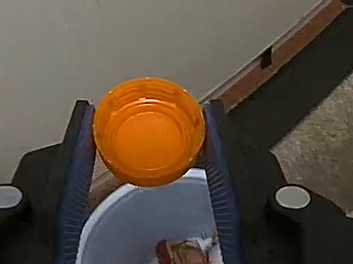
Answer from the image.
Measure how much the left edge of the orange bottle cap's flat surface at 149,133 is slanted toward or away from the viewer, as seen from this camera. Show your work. Normal (right, down, forward): x=0.05, y=-0.27, z=-0.96
Result: 0 deg
